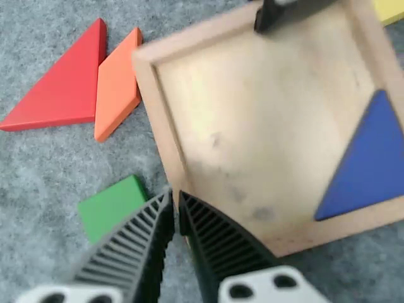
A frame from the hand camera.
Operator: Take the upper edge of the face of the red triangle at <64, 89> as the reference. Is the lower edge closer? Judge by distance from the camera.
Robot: Yes
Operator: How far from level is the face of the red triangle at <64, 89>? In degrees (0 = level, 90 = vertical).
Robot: 3 degrees
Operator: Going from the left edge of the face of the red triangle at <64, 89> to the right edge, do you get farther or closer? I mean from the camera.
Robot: Closer
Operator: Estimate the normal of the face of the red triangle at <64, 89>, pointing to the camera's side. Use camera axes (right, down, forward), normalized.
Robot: (-0.20, -0.23, -0.95)
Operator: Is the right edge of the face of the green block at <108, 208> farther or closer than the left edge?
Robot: Closer
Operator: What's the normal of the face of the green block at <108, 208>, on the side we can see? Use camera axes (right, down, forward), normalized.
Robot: (-0.17, -0.21, -0.96)
